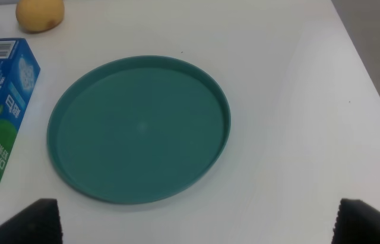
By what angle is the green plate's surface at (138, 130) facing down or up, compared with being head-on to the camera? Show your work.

Normal (right, down, forward): [-0.05, -0.61, -0.79]
Result: 37 degrees up

